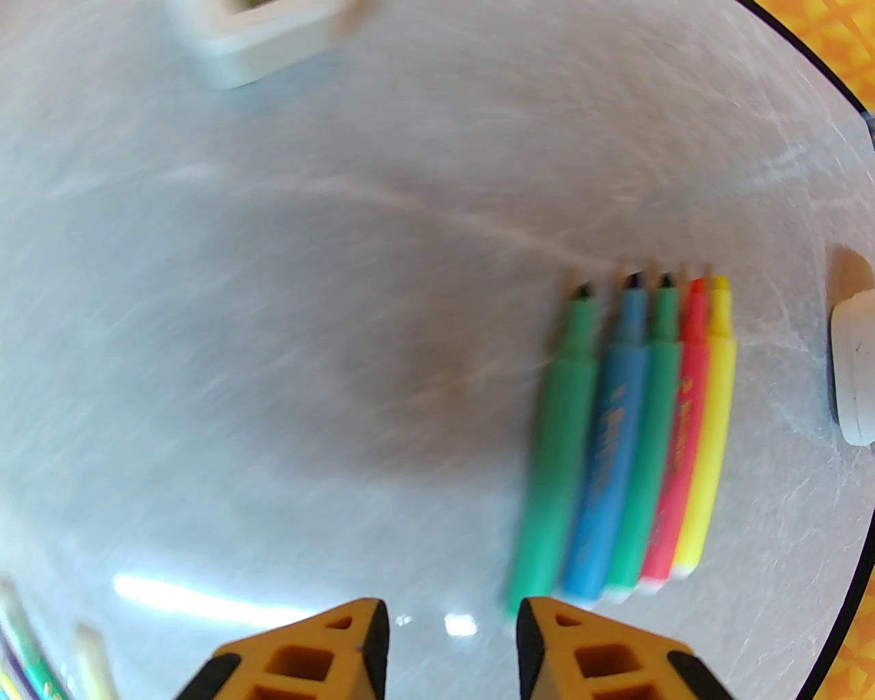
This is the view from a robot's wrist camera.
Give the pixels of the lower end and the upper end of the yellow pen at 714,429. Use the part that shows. 683,579 and 723,275
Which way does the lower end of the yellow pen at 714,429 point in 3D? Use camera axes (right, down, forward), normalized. [-0.11, 0.99, -0.06]
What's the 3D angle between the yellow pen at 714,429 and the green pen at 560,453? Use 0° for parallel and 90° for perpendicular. 2°.
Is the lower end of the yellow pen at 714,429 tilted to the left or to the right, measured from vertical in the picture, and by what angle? 7° left.
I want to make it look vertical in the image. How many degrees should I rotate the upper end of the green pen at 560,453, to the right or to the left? Turn it 10° left.
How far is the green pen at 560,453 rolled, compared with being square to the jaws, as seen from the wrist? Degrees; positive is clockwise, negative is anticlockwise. 10
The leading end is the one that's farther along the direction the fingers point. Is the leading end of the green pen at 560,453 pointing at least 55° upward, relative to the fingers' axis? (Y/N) Y
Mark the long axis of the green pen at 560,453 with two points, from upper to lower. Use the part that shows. 582,284 and 524,618
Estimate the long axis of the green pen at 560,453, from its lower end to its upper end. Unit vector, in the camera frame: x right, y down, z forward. [0.14, -0.99, 0.05]
